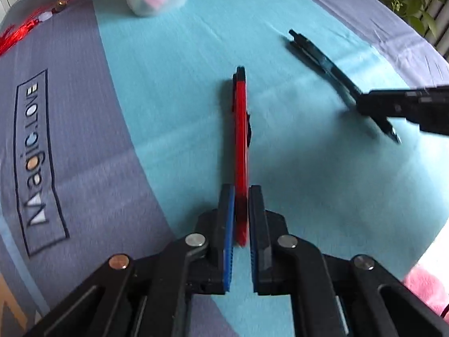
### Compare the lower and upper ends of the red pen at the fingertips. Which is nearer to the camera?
Lower

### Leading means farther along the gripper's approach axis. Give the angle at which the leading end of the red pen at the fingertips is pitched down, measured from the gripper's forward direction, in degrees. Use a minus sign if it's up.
-43

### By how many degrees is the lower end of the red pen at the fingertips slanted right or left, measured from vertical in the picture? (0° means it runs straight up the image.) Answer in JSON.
{"direction": "none", "degrees": 0}

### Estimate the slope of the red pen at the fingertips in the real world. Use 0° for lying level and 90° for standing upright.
1°

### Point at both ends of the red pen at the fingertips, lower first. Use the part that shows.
242,246 and 241,67

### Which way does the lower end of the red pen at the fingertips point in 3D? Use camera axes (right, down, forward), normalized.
(-0.03, 0.92, -0.38)

